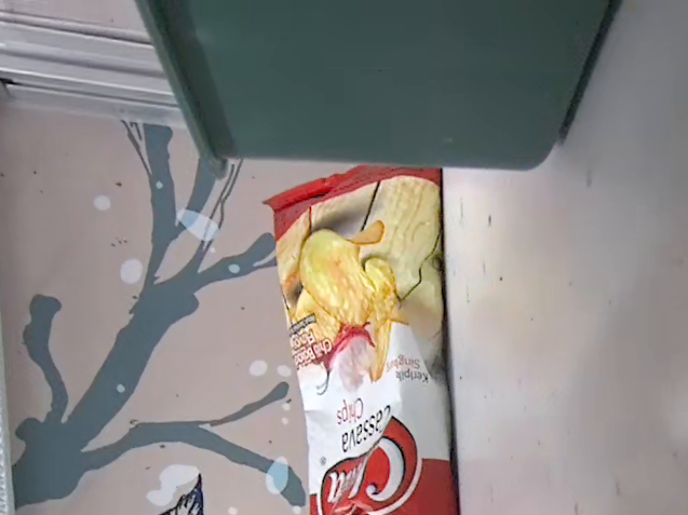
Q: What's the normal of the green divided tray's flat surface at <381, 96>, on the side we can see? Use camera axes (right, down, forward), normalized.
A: x=0.07, y=0.92, z=-0.38
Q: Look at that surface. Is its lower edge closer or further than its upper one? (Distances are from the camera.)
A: Further.
